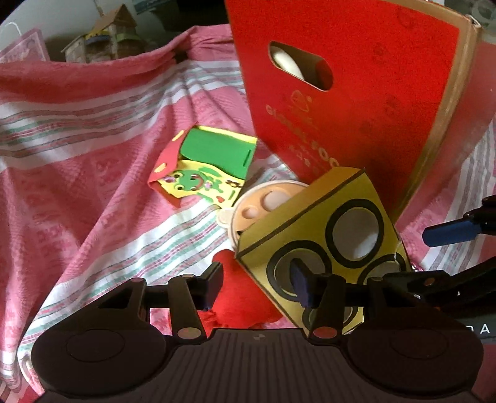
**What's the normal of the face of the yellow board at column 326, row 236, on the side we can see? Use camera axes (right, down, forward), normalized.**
x=-0.04, y=0.05, z=-1.00

